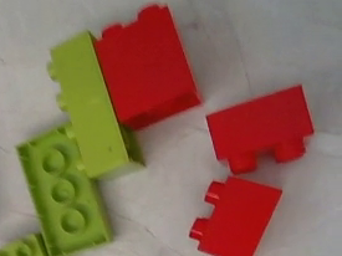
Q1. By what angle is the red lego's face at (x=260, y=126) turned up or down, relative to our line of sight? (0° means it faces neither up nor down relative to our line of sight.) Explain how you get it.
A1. Normal (right, down, forward): (-0.16, -0.14, -0.98)
Result: 8 deg up

